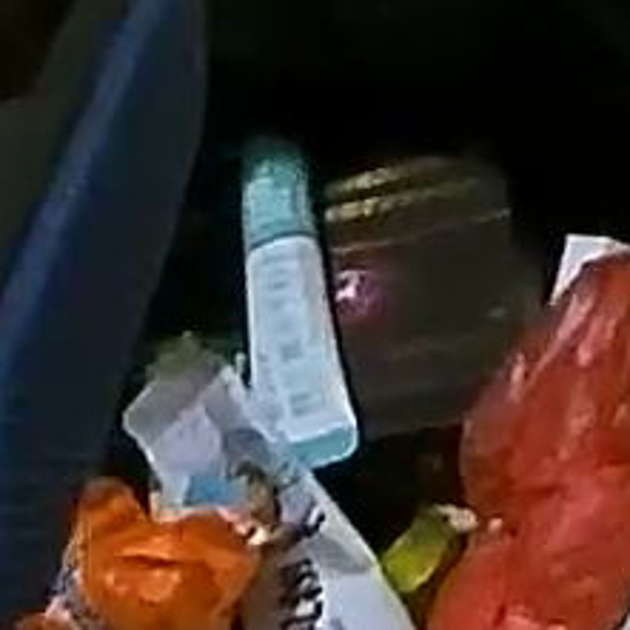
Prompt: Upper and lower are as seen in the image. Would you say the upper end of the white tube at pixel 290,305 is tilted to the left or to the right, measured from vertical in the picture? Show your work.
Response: Ends: upper 267,137; lower 314,472
Result: Left.

